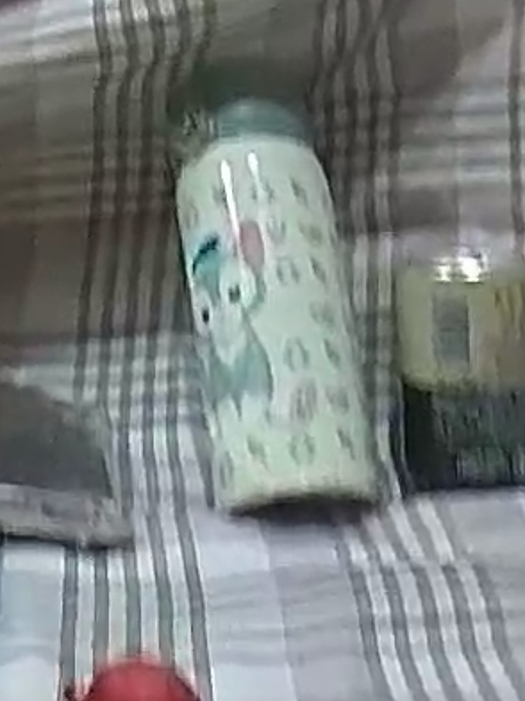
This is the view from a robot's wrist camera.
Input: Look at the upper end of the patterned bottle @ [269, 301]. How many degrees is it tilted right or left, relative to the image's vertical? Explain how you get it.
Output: Ends: upper [238, 98]; lower [295, 507]
Result: left by 8 degrees
